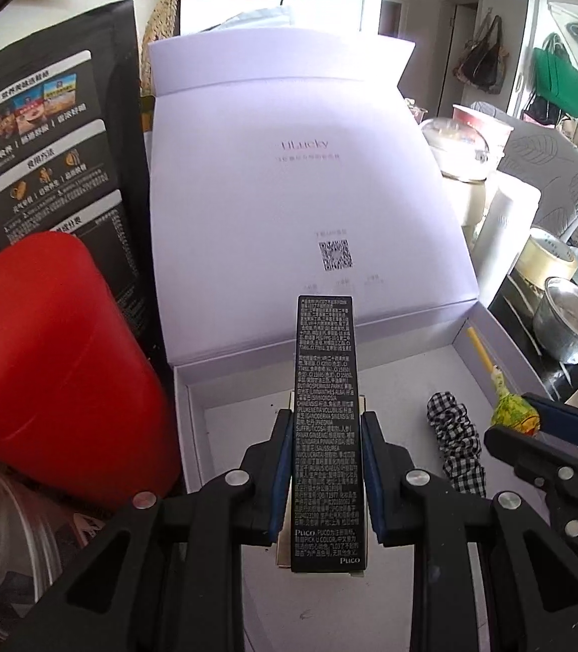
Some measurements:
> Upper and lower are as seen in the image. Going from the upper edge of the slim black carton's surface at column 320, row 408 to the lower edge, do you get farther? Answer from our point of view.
No
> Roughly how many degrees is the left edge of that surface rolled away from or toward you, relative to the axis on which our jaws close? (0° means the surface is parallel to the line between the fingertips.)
Toward by 5 deg
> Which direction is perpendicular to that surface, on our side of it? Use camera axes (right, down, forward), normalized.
(0.00, -0.56, -0.83)
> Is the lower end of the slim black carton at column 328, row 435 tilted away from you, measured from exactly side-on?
No
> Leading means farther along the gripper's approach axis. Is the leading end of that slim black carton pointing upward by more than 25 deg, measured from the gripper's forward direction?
Yes
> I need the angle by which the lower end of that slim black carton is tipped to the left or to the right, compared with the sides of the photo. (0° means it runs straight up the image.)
Right by 1 deg
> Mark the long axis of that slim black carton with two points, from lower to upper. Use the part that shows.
column 329, row 573 and column 326, row 295
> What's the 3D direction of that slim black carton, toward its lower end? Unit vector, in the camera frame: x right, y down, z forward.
(-0.05, 0.83, -0.55)
